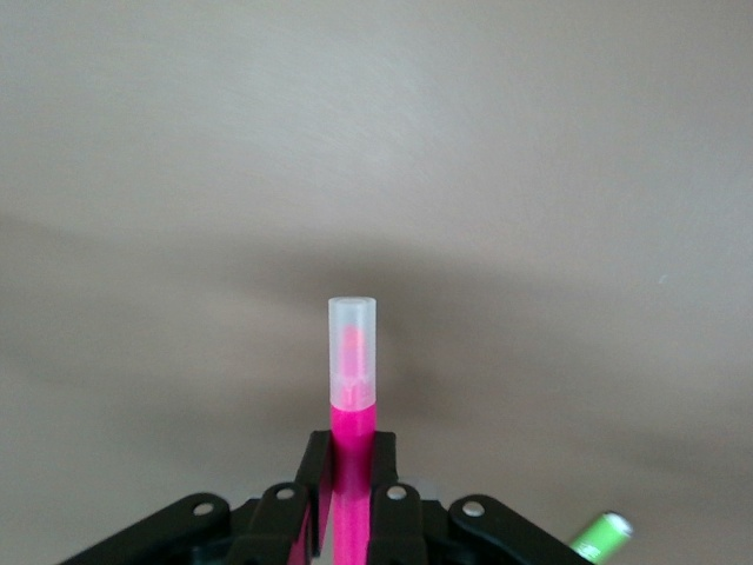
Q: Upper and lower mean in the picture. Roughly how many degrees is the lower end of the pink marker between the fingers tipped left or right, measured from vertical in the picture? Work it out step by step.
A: Ends: lower (351, 564); upper (354, 297)
Result: 1 deg left.
